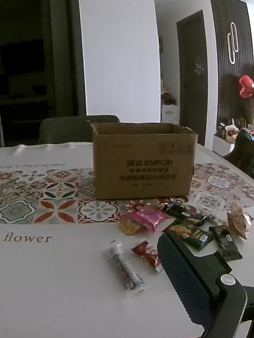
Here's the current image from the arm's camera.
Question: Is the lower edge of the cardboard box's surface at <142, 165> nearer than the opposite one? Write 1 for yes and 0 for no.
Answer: 0

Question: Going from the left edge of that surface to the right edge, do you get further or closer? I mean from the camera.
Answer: Further.

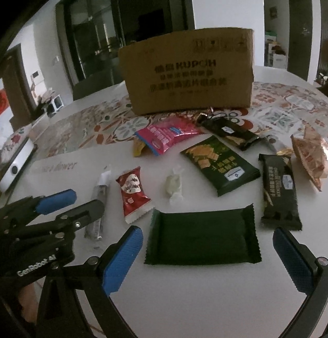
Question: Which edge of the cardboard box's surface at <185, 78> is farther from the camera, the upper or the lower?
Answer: The lower edge.

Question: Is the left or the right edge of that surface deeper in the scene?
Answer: The left edge.

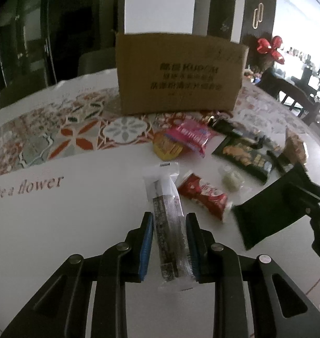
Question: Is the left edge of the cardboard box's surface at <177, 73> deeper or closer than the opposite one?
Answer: Closer.

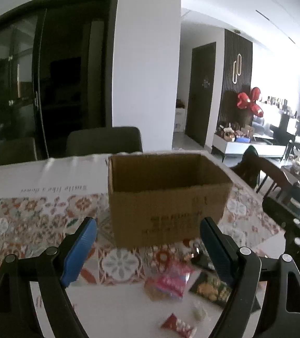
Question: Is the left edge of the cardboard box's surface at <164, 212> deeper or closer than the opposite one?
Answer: Closer.

